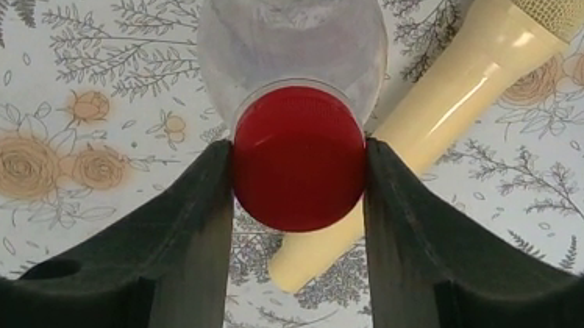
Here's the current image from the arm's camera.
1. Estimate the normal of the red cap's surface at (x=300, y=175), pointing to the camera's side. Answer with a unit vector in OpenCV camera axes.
(0.05, 0.51, -0.86)
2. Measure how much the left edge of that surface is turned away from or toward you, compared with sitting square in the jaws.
toward me by 5°
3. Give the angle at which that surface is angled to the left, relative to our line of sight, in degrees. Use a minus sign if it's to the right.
-4
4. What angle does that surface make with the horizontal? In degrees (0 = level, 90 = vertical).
3°
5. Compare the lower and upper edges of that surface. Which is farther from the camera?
the lower edge
